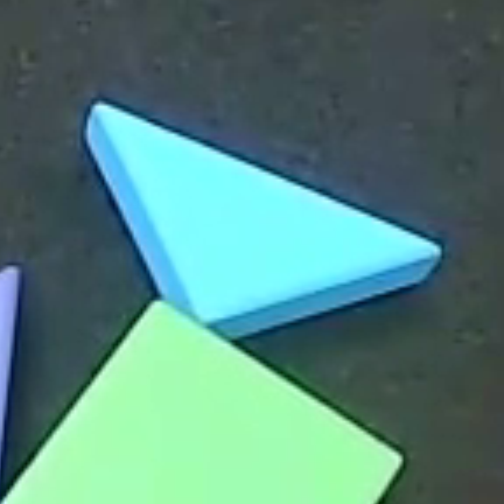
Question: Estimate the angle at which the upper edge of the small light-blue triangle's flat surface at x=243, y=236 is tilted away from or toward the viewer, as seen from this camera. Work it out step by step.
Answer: Normal (right, down, forward): x=0.23, y=-0.50, z=-0.83
Result: Away by 32 deg.

